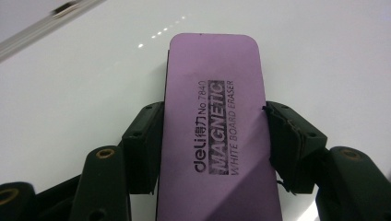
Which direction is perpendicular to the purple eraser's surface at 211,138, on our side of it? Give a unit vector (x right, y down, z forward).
(0.05, -0.38, -0.92)
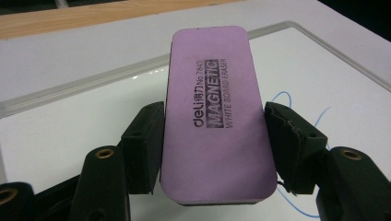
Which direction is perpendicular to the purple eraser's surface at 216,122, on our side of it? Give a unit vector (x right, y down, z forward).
(-0.02, -0.47, -0.88)
